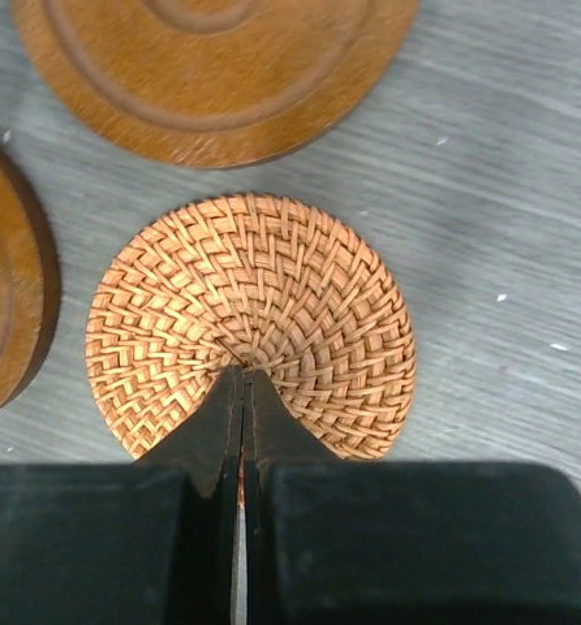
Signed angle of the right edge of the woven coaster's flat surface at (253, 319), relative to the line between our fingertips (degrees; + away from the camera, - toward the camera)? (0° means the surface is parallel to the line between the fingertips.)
-8
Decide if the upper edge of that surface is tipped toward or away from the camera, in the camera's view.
toward
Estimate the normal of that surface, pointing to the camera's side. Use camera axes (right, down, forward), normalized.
x=-0.06, y=0.17, z=-0.98
